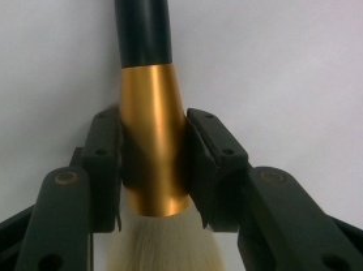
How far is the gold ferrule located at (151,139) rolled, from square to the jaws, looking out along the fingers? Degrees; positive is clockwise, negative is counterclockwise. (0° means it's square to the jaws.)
-4
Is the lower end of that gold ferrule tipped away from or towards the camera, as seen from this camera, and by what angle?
Away by 12°.
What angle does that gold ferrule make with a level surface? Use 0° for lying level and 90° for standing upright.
6°.
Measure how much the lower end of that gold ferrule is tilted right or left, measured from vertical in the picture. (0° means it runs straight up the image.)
Right by 3°.
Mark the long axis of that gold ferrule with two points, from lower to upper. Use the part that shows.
(155,216) and (147,65)
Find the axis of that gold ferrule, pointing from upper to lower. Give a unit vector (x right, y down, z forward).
(0.03, 0.98, 0.18)
